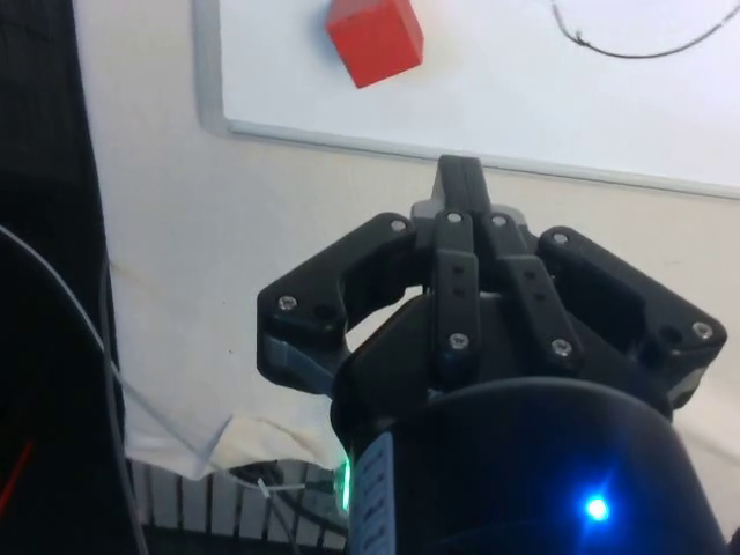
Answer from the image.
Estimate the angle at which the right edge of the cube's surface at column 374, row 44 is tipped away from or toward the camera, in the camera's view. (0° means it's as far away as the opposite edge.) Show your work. Normal (right, down, forward): (-0.08, 0.67, -0.74)
Result: 5 degrees toward the camera
